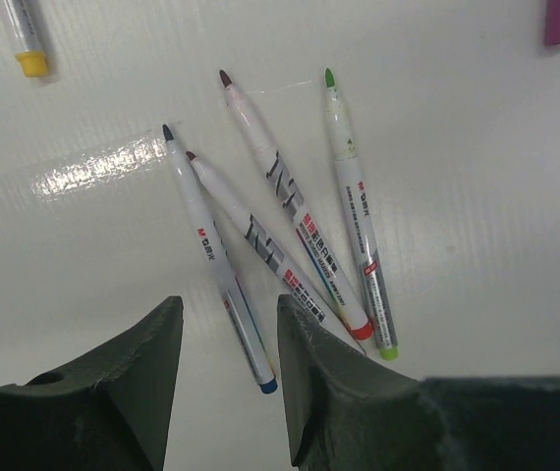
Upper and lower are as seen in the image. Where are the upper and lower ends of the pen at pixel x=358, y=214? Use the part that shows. x=325, y=69 and x=389, y=360
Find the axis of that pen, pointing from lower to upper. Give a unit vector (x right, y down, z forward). [-0.26, -0.93, -0.26]
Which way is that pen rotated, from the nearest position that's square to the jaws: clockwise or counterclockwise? CCW
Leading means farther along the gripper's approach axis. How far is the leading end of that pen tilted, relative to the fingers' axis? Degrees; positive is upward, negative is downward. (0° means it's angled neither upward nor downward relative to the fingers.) 57
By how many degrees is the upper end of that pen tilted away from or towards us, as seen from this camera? towards by 17 deg
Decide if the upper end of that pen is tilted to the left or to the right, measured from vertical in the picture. left
